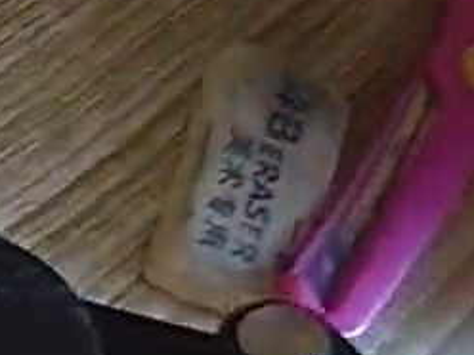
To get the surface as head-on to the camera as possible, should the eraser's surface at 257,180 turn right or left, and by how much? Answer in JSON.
{"turn": "left", "degrees": 32}
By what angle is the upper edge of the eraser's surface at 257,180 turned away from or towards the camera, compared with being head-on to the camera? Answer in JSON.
{"direction": "away", "degrees": 20}
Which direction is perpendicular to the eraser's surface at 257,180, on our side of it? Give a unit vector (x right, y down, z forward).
[0.49, -0.30, -0.82]
